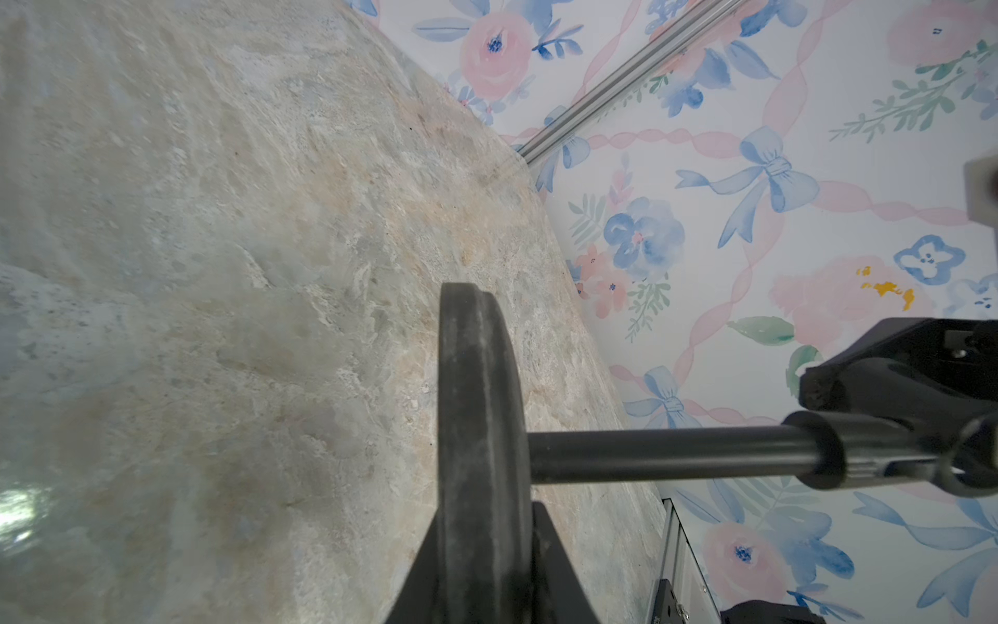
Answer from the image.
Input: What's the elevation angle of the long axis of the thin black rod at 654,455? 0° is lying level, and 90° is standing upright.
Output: 48 degrees
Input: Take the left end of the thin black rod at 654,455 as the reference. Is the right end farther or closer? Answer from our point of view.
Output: Farther
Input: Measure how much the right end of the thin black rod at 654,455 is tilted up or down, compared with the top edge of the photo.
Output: 1 degree up
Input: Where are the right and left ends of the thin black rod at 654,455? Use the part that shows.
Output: 820,452 and 529,457
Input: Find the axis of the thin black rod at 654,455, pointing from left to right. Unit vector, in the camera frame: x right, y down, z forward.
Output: [1.00, 0.01, 0.08]
